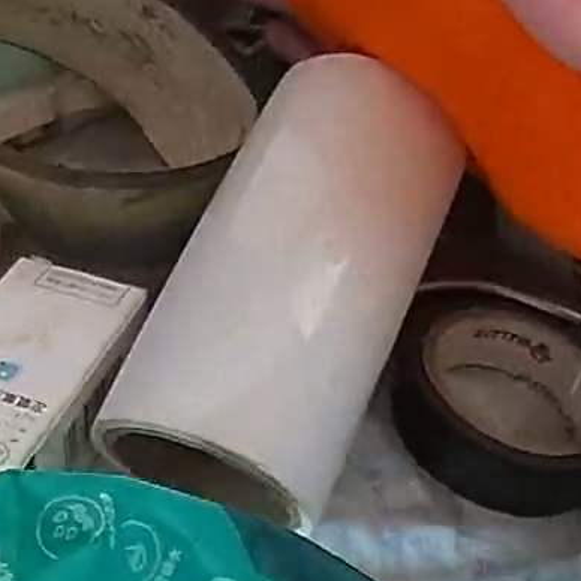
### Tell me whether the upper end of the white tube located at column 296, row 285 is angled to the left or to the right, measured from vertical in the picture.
To the right

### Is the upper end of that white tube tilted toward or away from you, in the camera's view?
Away from me

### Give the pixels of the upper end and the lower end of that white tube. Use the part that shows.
column 392, row 69 and column 200, row 505

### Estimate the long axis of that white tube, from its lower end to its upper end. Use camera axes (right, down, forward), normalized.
(0.34, -0.77, 0.54)

